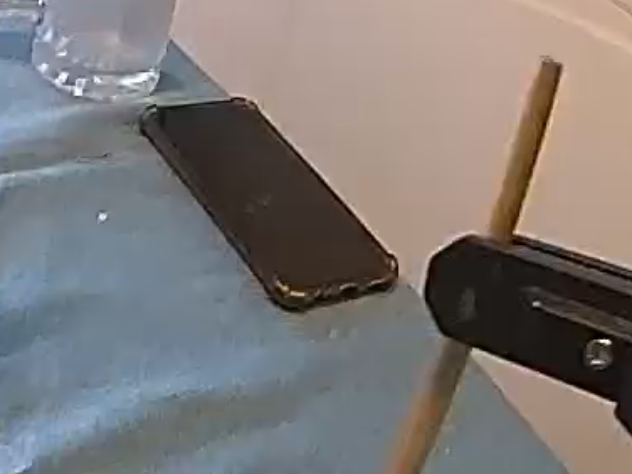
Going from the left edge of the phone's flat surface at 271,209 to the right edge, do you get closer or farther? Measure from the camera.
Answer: farther
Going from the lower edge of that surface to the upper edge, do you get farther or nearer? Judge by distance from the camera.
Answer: farther
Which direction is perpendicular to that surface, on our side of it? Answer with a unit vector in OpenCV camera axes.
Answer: (0.30, -0.76, -0.57)
